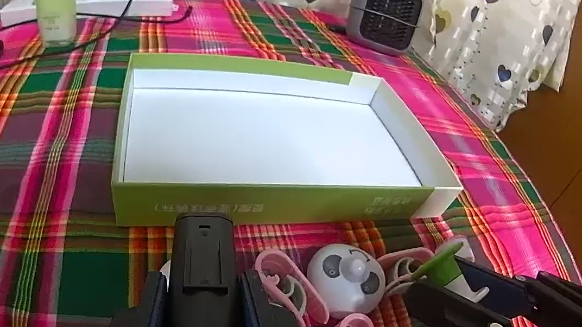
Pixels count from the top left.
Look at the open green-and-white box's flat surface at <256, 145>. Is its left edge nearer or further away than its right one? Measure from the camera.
Nearer
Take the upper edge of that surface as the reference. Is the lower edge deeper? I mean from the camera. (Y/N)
N
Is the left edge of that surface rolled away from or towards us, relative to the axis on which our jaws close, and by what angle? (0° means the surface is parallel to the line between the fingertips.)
5° towards
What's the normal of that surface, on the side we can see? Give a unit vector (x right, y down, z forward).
(0.30, -0.70, -0.65)
